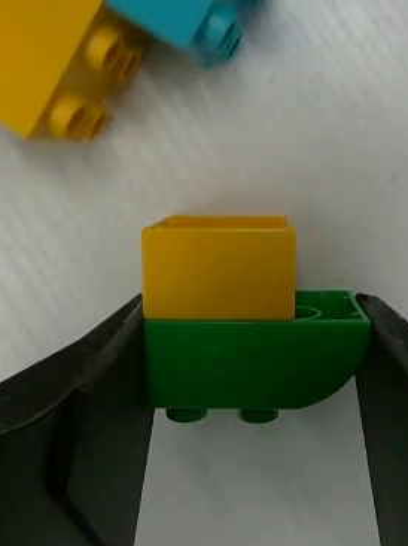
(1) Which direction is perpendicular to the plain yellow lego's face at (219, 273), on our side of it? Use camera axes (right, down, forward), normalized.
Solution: (-0.10, 0.21, -0.97)
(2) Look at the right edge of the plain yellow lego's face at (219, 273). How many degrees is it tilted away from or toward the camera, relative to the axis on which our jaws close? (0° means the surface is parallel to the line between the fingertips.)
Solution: 0 degrees
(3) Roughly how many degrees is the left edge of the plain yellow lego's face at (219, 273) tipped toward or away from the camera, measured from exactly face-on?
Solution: away from the camera by 4 degrees
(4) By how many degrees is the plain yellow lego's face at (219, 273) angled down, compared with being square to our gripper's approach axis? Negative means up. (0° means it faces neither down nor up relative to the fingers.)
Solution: -42
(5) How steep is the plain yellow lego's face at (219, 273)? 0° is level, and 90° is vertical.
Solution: 1 degree
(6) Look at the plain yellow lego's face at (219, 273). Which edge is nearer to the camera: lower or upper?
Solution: the upper edge
